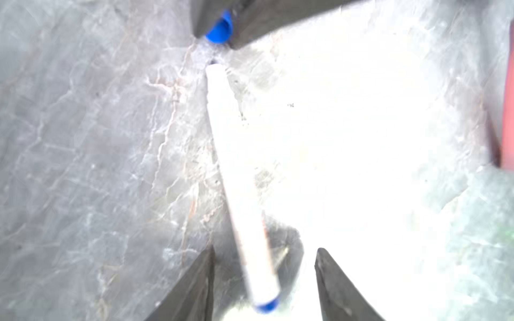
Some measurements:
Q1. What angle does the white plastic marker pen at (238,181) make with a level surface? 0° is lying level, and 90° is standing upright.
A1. 2°

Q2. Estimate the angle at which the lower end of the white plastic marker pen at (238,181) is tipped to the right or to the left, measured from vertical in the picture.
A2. 12° right

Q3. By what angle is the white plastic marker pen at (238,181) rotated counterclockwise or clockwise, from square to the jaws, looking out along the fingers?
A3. 15° CCW

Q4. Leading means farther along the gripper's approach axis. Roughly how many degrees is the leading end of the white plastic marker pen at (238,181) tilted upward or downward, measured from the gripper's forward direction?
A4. 59° up

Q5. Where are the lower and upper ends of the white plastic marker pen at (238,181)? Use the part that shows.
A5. (266,312) and (214,64)

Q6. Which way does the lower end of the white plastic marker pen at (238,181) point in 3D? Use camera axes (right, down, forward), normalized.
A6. x=0.23, y=0.97, z=-0.06

